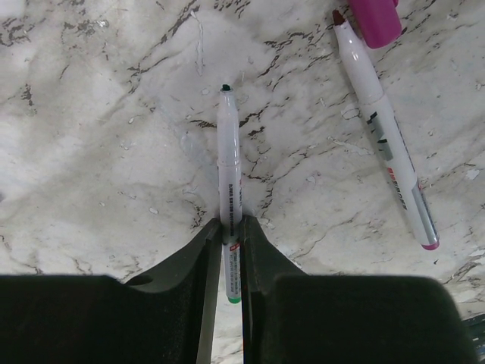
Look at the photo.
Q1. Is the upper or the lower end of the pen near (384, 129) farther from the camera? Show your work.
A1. Ends: lower (432, 250); upper (336, 10)
Axis, upper to lower (right, down, forward): [0.54, 0.70, 0.46]
Result: The lower end

